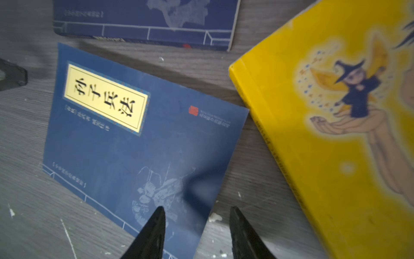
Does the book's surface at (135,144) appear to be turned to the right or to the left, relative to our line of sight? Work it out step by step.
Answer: Normal (right, down, forward): [-0.23, 0.05, -0.97]
Result: left
